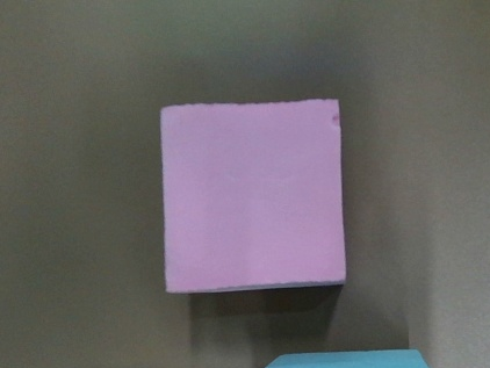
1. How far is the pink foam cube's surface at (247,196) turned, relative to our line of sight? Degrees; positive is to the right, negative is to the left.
-16
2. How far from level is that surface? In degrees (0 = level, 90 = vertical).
3°
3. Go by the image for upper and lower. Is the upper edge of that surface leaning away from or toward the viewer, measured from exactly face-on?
away from the viewer
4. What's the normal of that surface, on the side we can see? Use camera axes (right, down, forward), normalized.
x=-0.28, y=-0.22, z=-0.93
